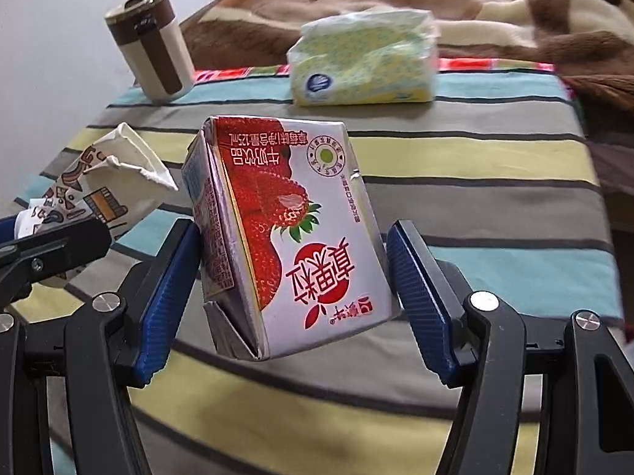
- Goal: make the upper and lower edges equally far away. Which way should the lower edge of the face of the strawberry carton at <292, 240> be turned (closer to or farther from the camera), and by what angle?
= Turn it farther from the camera by 15 deg.
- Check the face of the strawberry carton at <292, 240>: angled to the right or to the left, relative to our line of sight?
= To the right.
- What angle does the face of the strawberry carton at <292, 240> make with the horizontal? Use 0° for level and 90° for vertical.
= 43 deg.
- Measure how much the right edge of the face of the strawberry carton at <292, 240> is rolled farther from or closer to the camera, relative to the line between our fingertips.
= Farther from the camera by 21 deg.
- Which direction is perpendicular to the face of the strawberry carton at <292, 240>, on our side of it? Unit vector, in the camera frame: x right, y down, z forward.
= (0.42, -0.25, -0.87)
